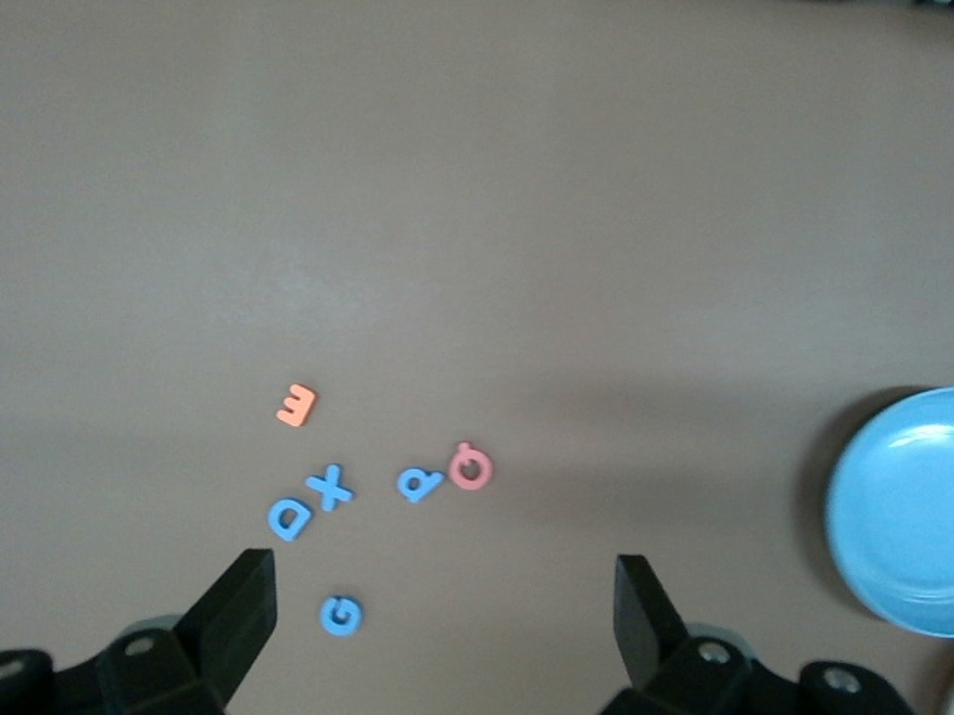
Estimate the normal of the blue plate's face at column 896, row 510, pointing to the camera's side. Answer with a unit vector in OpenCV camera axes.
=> [0.02, 0.01, -1.00]
